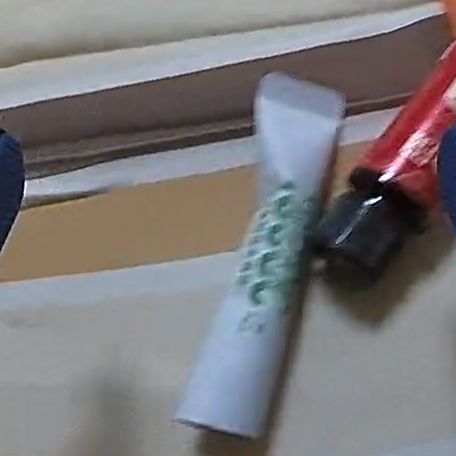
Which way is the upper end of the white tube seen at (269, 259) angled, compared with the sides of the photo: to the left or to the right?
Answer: Right.
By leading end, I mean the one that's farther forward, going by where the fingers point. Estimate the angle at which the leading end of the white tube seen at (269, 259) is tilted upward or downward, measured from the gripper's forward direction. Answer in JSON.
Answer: {"direction": "up", "degrees": 30}
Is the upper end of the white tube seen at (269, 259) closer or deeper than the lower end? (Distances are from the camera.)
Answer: Deeper.
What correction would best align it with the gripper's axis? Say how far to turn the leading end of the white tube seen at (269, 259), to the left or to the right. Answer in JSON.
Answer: {"turn": "left", "degrees": 18}
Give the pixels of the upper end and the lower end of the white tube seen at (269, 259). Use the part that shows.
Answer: (315, 81) and (218, 433)
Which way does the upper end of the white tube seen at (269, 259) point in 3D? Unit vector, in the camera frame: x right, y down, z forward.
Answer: x=0.27, y=-0.90, z=0.35
